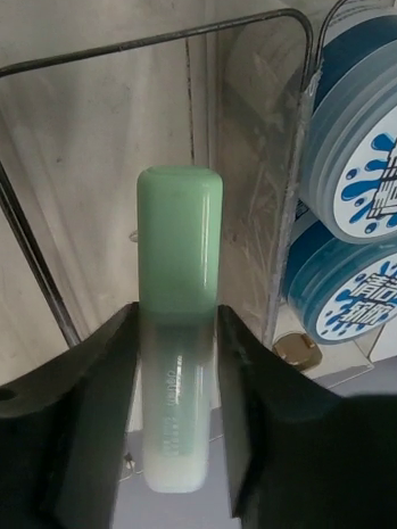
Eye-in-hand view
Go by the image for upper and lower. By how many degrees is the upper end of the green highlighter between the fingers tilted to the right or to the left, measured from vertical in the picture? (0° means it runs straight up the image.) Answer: 0 deg
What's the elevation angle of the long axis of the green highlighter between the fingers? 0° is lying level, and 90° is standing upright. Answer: 24 deg
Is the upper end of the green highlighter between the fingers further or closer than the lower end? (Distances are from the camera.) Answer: Closer
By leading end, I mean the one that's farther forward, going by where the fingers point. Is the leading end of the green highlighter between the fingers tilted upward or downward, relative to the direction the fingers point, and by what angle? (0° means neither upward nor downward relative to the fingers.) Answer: Upward by 62 deg
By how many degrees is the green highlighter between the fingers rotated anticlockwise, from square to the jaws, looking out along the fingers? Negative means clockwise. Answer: -1
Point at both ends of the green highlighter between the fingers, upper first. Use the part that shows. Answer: (176, 166) and (177, 492)
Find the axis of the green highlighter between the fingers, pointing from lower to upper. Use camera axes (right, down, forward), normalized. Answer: x=0.02, y=-0.92, z=-0.39
